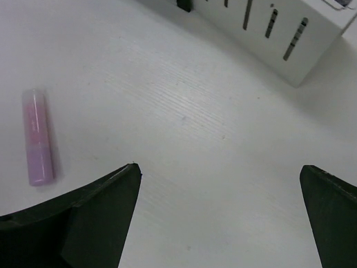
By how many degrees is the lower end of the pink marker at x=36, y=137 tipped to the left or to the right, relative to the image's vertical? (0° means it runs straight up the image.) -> to the right by 7°
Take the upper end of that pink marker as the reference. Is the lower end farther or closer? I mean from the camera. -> closer
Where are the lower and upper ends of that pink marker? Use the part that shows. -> x=42, y=185 and x=30, y=89
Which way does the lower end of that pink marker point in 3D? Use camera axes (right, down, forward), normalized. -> (0.28, 0.89, -0.36)
